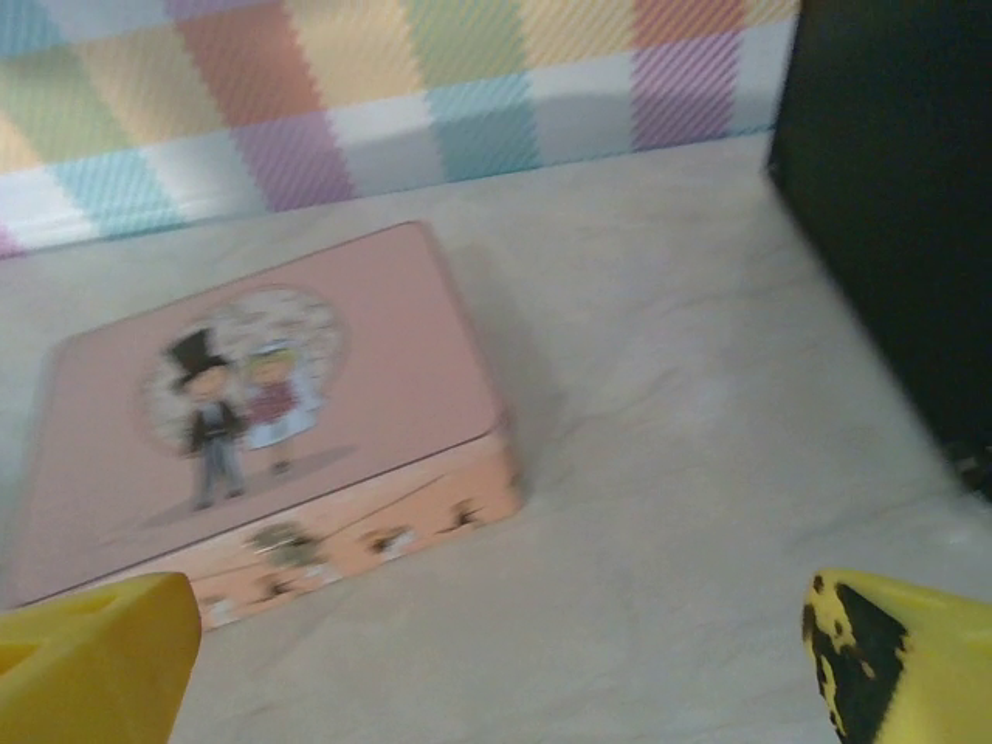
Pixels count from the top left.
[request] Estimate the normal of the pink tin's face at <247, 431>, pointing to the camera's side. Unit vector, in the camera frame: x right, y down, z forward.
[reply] x=-0.15, y=-0.61, z=-0.78
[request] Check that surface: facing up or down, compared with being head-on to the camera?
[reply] up
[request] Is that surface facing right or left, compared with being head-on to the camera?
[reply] left
